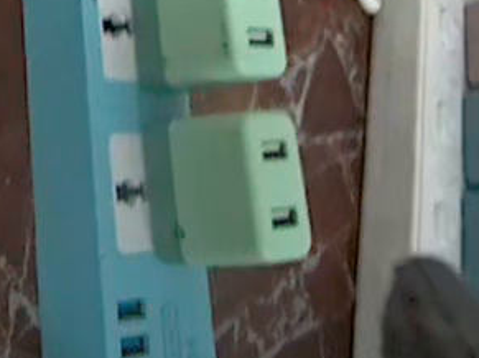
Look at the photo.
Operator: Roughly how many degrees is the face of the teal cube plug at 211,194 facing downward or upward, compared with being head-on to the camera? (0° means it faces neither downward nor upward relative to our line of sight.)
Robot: Down by 5°
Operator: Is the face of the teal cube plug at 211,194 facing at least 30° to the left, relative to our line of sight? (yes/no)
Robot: Yes
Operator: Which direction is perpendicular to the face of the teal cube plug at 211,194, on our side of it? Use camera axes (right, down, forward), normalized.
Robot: (-0.63, 0.07, -0.77)
